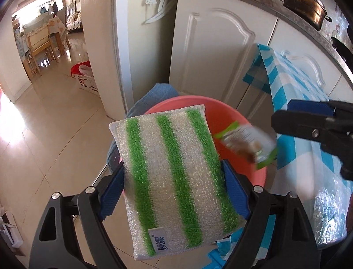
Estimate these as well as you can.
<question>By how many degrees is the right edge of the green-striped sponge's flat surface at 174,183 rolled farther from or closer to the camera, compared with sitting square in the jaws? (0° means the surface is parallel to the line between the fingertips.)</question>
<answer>Farther by 4 degrees</answer>
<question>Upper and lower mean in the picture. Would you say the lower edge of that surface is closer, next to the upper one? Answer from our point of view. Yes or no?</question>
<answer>Yes</answer>
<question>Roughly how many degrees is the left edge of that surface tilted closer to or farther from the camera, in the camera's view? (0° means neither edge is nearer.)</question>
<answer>Closer by 5 degrees</answer>
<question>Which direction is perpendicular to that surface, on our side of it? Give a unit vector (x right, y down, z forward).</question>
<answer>[0.09, -0.50, -0.86]</answer>
